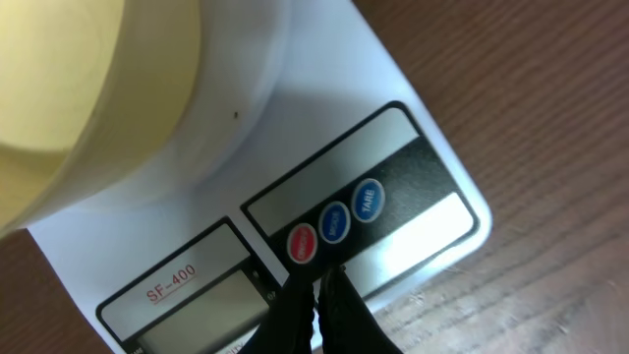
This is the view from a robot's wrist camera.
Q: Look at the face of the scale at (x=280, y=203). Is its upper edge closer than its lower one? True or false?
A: true
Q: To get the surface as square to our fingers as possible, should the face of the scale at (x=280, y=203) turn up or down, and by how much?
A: turn it down by 20 degrees
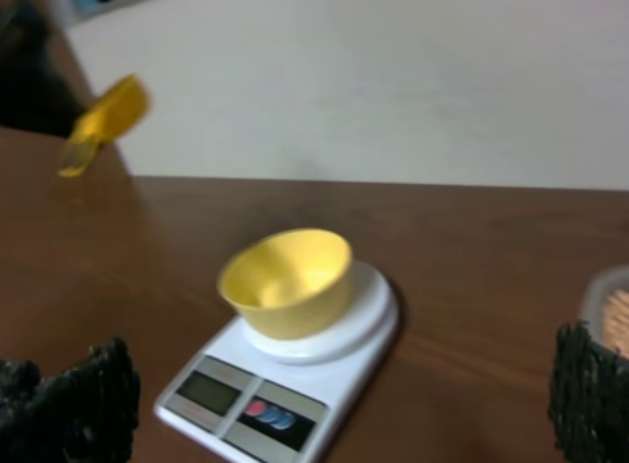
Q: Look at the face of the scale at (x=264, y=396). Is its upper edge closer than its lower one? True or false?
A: false
